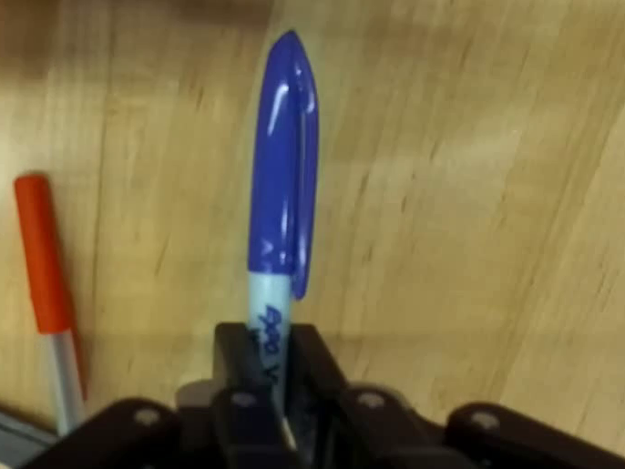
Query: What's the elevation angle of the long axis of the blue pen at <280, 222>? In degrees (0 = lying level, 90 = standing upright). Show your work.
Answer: Ends: upper <294, 31>; lower <267, 400>
Axis, lower to upper (right, down, forward): (0.07, -0.99, -0.08)
Up: (0.33, 0.21, -0.92)
Result: 6 degrees
